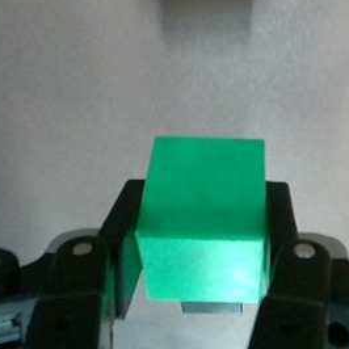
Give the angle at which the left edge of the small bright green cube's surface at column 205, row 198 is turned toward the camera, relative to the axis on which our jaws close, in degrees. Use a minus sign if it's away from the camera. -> -2
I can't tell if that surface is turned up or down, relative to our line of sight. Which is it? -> Up.
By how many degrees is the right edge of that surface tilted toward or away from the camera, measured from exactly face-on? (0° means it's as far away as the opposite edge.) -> 7 degrees toward the camera.
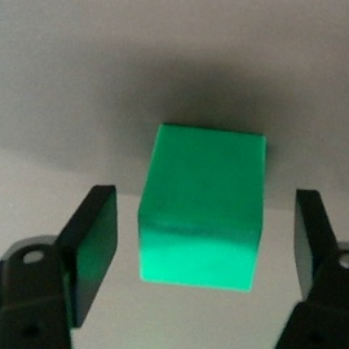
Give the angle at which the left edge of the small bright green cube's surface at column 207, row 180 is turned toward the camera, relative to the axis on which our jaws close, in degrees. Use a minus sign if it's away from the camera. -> 3
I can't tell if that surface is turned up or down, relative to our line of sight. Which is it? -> Up.
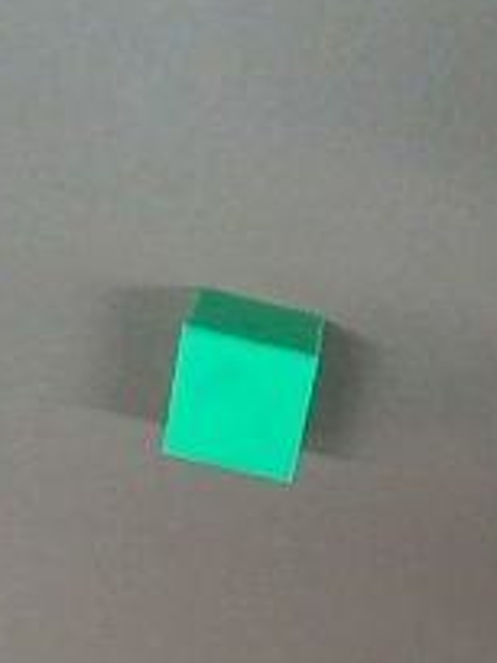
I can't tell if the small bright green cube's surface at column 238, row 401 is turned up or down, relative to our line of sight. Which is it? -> Down.
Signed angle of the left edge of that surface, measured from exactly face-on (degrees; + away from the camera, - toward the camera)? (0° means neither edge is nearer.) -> 9
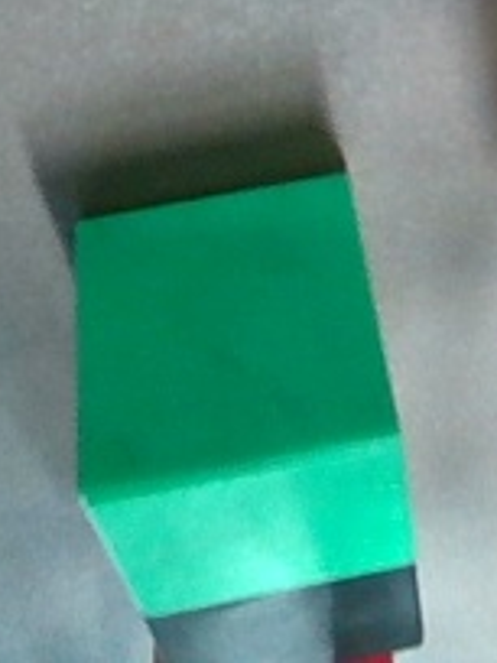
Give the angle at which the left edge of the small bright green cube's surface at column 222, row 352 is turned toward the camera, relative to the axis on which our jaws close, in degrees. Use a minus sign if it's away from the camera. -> -2
